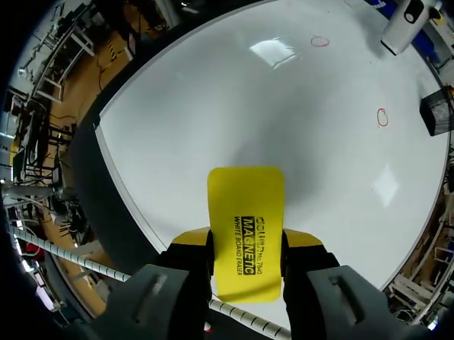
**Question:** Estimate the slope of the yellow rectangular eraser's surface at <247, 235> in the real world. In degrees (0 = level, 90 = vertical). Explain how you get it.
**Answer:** Normal (right, down, forward): x=-0.10, y=-0.07, z=-0.99
Up: x=-0.14, y=-0.05, z=-0.99
Result: 3 degrees

